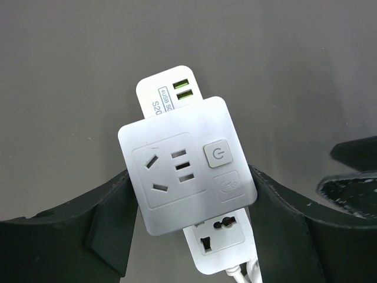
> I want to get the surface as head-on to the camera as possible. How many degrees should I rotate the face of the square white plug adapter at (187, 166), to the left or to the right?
Turn it 1° to the left
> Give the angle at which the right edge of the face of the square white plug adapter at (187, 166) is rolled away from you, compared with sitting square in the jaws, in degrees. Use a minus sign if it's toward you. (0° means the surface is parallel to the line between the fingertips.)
3
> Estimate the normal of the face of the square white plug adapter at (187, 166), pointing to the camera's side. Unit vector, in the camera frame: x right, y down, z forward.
[0.02, -0.12, -0.99]
